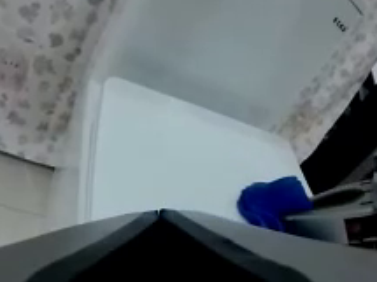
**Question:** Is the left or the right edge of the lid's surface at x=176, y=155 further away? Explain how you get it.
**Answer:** Normal (right, down, forward): x=0.58, y=-0.53, z=-0.62
Result: right

